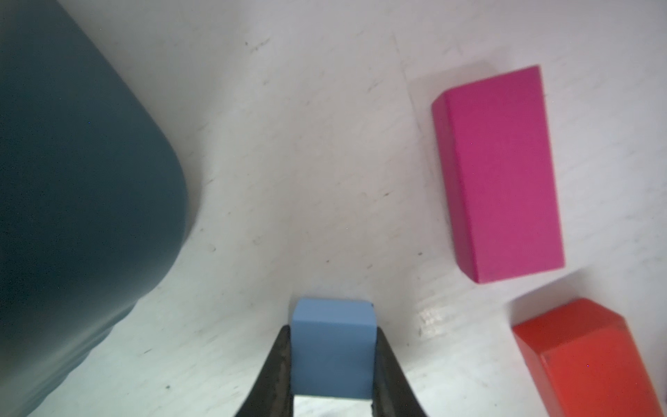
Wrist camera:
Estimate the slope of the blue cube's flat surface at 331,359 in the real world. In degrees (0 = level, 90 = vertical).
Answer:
5°
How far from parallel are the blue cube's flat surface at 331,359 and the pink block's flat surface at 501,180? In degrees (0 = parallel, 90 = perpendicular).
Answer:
5°
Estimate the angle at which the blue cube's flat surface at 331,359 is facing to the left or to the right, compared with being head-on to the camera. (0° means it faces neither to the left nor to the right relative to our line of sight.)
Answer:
5° left
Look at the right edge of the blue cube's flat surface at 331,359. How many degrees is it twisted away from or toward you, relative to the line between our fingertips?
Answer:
3° toward
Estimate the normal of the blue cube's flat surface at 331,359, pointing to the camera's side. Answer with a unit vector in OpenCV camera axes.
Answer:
(-0.06, 0.07, -1.00)
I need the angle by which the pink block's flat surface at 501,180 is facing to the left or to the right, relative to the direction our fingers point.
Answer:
5° left
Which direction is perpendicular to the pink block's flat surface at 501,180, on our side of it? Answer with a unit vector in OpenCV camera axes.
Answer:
(-0.09, 0.14, -0.99)
